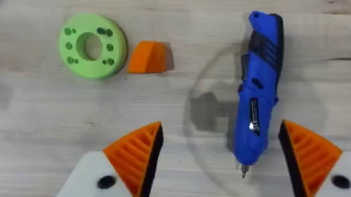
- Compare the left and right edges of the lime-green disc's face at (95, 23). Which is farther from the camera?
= left
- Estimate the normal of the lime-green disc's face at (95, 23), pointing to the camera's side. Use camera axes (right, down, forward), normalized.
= (-0.22, 0.12, -0.97)
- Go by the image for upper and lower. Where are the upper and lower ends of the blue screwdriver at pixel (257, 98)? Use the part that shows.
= (272, 12) and (244, 178)
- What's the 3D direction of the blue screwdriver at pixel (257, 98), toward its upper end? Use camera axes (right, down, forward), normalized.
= (0.12, -0.99, -0.10)
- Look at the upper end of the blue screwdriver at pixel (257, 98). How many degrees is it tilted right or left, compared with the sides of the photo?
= right by 9°
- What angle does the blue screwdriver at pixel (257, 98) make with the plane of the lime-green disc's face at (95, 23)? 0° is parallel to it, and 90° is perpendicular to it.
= 3°
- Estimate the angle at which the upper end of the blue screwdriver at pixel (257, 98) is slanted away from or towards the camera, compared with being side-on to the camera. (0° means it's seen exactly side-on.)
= towards by 3°
